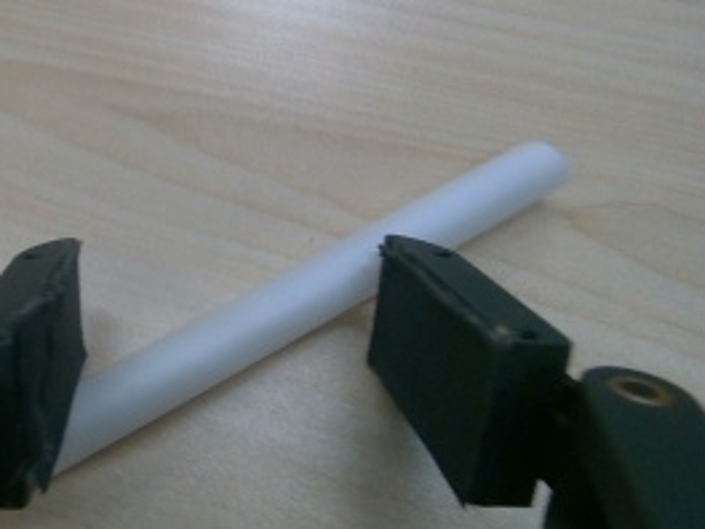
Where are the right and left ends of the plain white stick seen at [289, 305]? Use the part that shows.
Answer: [558, 150] and [45, 445]
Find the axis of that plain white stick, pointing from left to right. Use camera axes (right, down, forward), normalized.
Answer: [0.77, -0.46, 0.44]
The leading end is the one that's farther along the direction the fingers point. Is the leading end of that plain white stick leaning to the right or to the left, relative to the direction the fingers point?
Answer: to the right
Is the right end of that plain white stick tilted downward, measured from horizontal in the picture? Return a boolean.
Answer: false
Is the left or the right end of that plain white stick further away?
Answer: the right end
